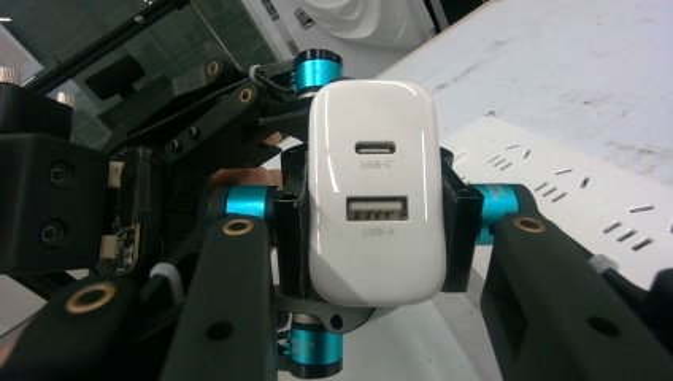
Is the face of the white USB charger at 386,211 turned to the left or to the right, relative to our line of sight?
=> Right
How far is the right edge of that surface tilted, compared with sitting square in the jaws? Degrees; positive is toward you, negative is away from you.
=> -5
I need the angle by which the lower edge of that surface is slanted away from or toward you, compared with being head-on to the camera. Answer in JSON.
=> {"direction": "toward", "degrees": 4}
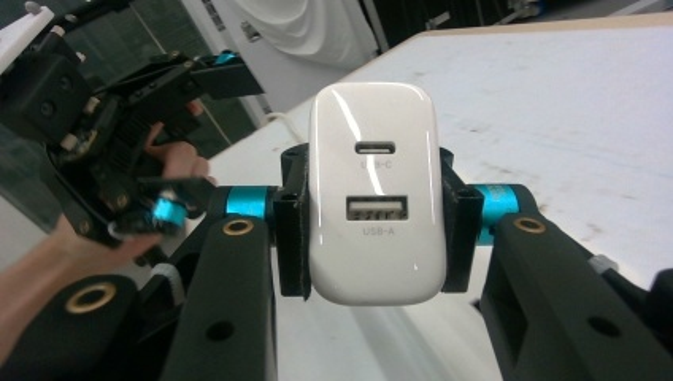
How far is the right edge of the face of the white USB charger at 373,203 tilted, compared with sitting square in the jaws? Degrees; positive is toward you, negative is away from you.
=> 4
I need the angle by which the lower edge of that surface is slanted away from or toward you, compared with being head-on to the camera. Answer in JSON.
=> {"direction": "toward", "degrees": 10}
